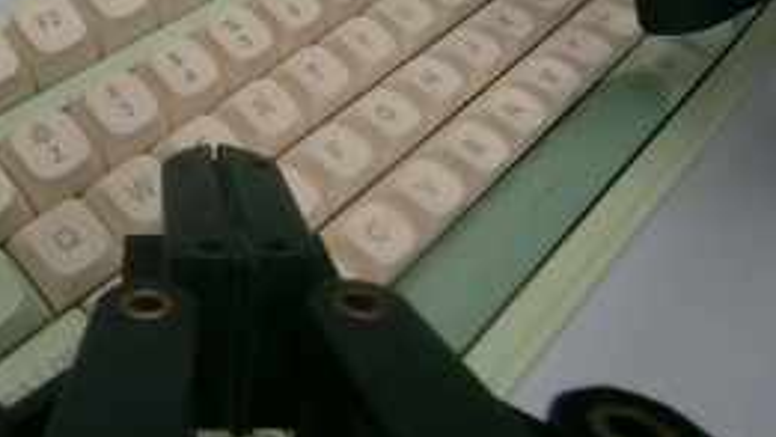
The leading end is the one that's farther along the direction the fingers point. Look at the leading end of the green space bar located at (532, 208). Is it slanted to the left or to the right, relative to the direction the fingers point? Right
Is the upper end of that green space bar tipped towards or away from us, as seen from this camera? Away
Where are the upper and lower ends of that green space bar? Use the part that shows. (653, 74) and (426, 324)
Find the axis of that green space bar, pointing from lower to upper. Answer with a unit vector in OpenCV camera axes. [0.56, -0.55, 0.62]
